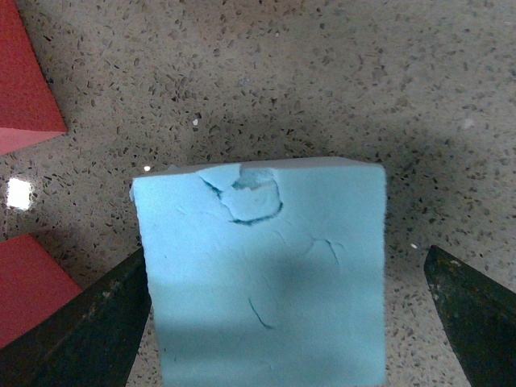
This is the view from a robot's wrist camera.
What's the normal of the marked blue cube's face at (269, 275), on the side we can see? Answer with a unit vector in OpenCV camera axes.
(-0.01, 0.11, -0.99)
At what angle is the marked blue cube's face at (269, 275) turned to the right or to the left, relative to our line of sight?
2° right.
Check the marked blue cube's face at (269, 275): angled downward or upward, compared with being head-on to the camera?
Down.
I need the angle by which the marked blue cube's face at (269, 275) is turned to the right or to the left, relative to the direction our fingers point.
1° left.
